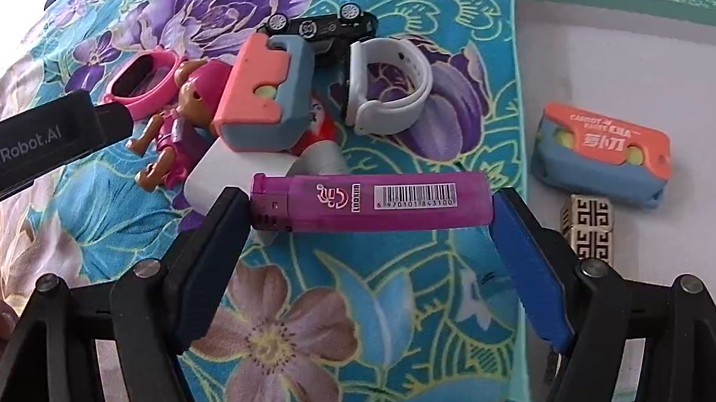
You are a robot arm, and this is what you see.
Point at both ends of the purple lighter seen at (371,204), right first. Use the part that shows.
(492,197) and (250,204)
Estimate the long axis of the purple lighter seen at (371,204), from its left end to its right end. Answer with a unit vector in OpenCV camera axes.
(1.00, -0.03, -0.04)
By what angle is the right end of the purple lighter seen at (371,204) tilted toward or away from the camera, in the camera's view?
0 degrees
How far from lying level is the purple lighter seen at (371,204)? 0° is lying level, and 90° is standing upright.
5 degrees
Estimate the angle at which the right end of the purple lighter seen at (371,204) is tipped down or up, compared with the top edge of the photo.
2 degrees up
